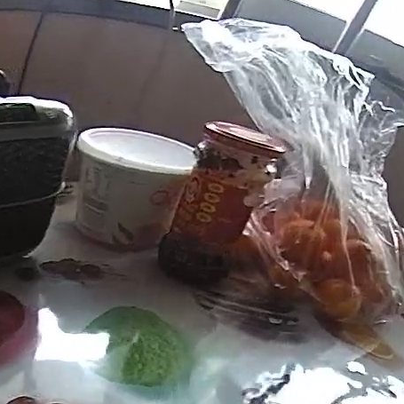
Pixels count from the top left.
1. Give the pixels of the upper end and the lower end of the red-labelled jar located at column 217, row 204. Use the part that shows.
column 254, row 130 and column 183, row 281
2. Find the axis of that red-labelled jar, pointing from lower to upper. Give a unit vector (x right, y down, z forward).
(0.35, -0.89, -0.30)
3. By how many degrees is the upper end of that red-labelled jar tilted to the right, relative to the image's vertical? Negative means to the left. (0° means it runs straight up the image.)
25
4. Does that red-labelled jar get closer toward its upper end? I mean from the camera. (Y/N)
Y
